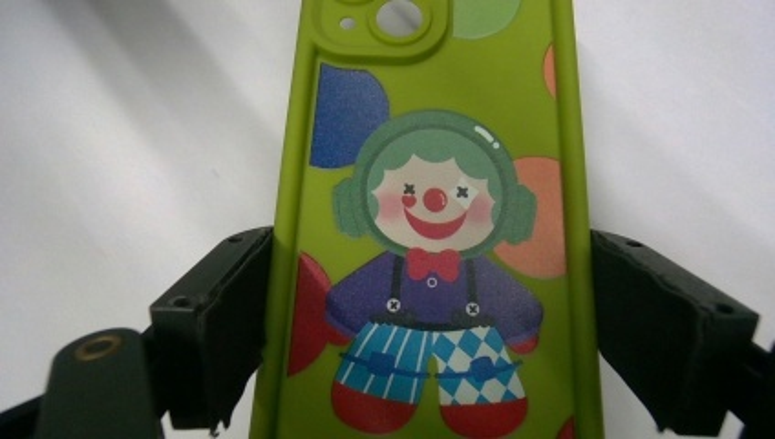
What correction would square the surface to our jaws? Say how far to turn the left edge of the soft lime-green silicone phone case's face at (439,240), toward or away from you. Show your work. Normal (right, down, forward): (-0.02, -0.24, -0.97)
Line between the fingertips: (1.00, 0.01, 0.01)
Result: Turn it 1° toward me
